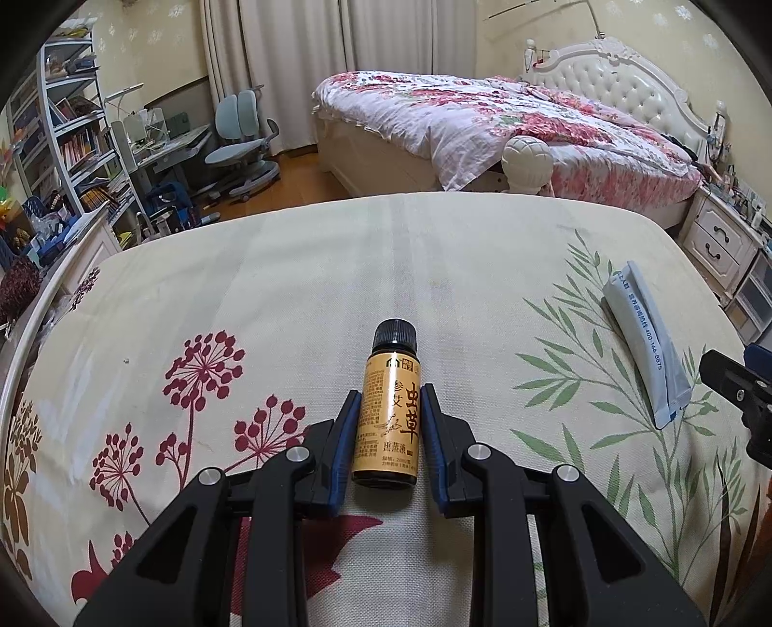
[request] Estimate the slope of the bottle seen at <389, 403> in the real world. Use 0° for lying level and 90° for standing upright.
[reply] 0°
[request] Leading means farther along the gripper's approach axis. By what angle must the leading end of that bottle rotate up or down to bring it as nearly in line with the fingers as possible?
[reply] turn it 35° down
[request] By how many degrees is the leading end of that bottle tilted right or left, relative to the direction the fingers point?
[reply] 6° right
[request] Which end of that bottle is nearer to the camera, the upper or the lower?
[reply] the lower end
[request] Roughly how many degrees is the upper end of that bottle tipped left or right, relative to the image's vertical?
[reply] 5° right
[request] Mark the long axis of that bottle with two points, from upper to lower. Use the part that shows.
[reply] <396, 318> and <382, 488>
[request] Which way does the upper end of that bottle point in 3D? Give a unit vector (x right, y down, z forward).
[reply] [0.08, -0.74, 0.66]
